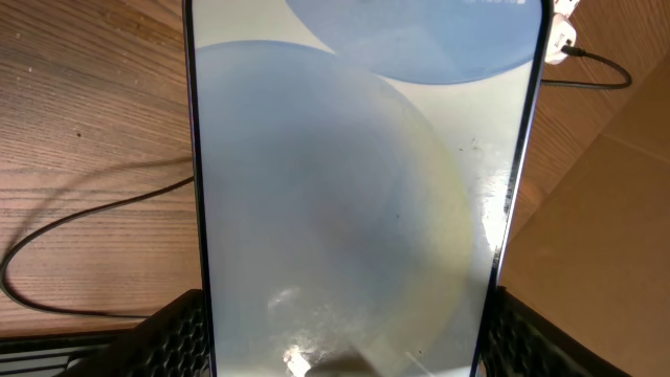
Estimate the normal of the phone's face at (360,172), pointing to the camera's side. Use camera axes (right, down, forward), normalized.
(0.04, 0.31, -0.95)
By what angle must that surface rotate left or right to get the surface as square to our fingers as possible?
Turn it 2 degrees left.
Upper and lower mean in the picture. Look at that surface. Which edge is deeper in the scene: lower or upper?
Lower.
